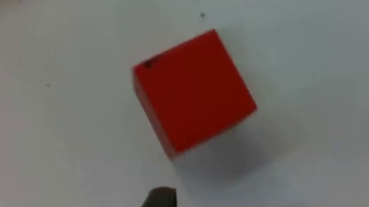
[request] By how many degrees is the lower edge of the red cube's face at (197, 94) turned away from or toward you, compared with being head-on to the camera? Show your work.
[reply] Normal (right, down, forward): x=0.10, y=-0.16, z=-0.98
Result: 10 degrees toward me.
